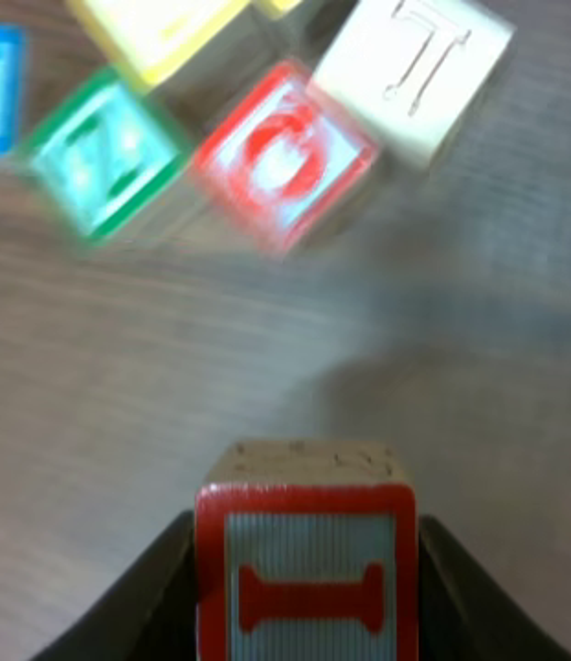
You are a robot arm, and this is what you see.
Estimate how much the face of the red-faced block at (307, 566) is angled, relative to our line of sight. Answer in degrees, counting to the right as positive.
0
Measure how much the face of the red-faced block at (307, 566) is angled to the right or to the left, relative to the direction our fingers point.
0°
